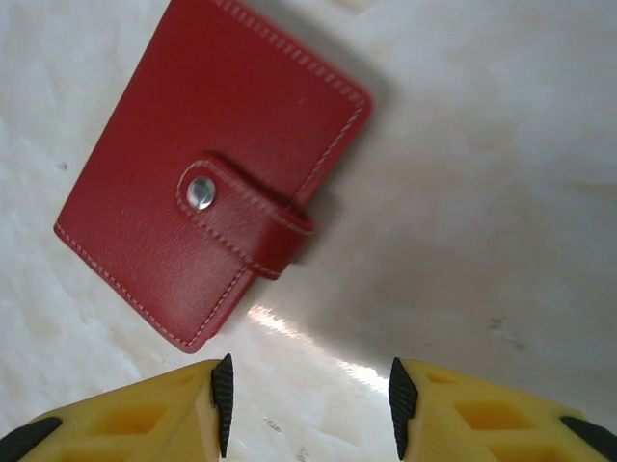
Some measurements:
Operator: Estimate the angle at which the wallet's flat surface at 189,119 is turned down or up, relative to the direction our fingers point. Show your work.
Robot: Normal (right, down, forward): (-0.29, 0.09, -0.95)
Fingers: (0.00, -0.43, 0.91)
Result: 20° up
